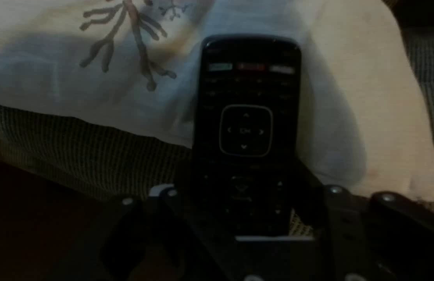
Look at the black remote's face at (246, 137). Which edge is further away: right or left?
right
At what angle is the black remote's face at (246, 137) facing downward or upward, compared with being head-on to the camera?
1° down
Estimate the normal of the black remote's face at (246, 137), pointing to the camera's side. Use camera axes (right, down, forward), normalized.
(0.11, 0.02, -0.99)
